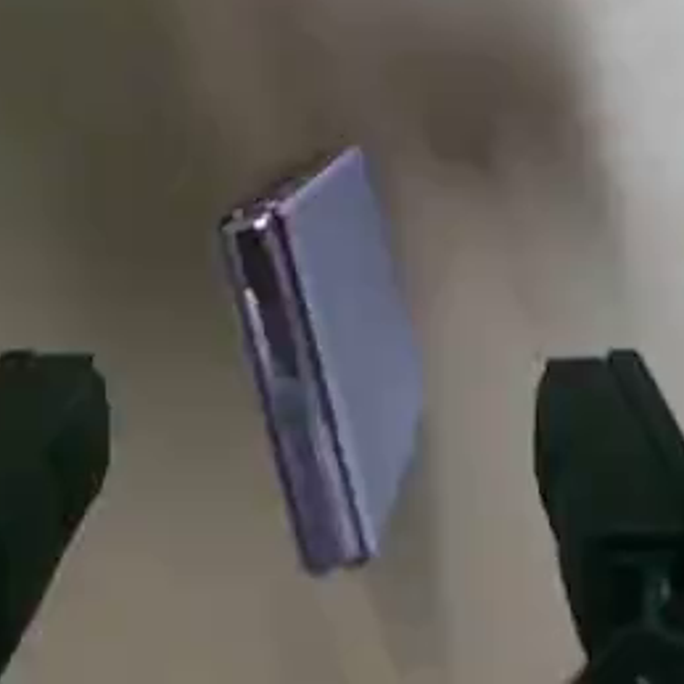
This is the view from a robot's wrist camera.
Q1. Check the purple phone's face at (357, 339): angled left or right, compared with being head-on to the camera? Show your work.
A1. Normal (right, down, forward): (0.94, -0.20, -0.26)
Result: right

